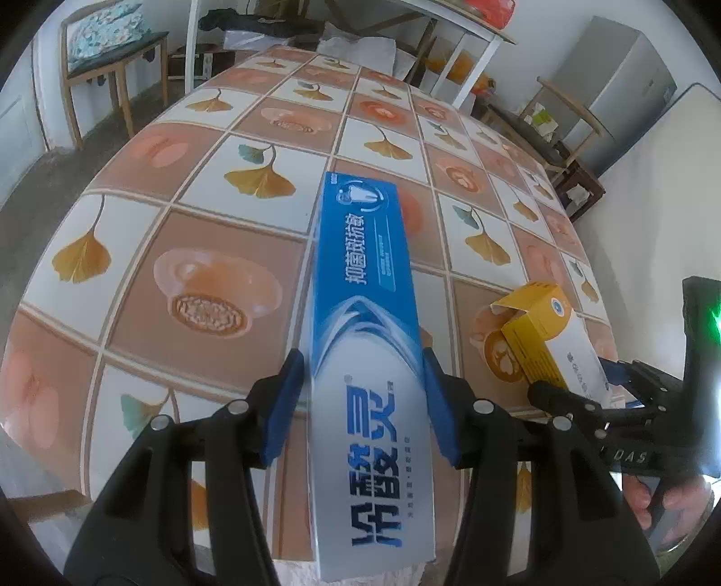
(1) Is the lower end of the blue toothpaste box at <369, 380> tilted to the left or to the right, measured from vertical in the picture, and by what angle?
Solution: Right by 3 degrees.
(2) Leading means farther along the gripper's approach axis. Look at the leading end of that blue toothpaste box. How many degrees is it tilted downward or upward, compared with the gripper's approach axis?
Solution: Up by 39 degrees.
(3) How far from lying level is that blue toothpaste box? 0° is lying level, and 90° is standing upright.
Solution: 5 degrees.
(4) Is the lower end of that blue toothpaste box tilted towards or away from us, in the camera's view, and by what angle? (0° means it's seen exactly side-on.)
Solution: Towards by 32 degrees.
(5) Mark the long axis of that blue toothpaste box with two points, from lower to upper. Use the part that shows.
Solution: <381, 581> and <357, 171>
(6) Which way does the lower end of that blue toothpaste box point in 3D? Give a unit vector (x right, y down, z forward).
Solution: x=0.04, y=0.82, z=-0.57
